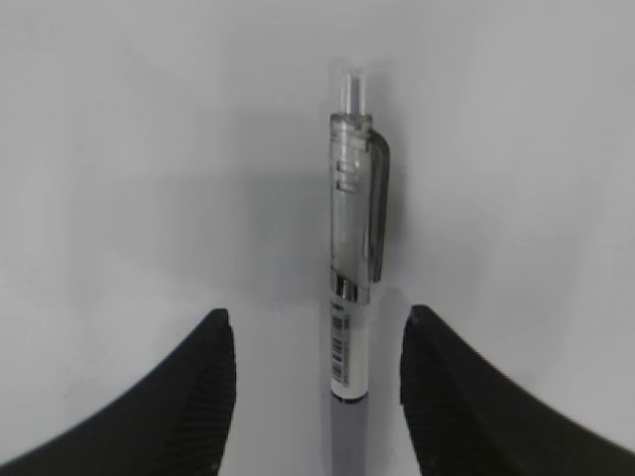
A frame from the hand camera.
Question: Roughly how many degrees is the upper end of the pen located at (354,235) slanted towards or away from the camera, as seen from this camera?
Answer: 16° towards

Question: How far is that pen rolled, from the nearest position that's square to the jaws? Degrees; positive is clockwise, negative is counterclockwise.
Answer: 1

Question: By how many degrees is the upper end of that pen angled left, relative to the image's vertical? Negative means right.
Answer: -2

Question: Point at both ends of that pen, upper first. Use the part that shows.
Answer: (360,71) and (349,404)

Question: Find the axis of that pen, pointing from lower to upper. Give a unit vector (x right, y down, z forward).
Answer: x=0.02, y=-0.97, z=-0.25

